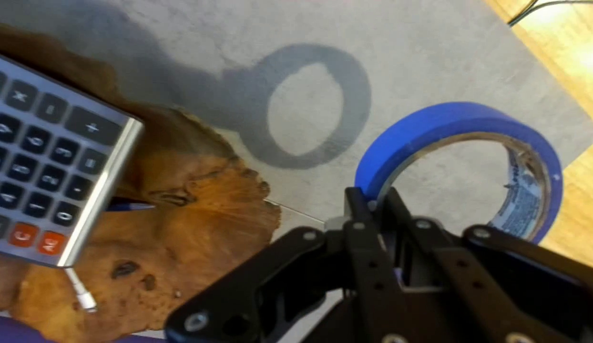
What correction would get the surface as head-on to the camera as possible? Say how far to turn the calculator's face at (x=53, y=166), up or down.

turn it 15 degrees up

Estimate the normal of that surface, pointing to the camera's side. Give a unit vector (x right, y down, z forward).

x=0.36, y=0.27, z=-0.89

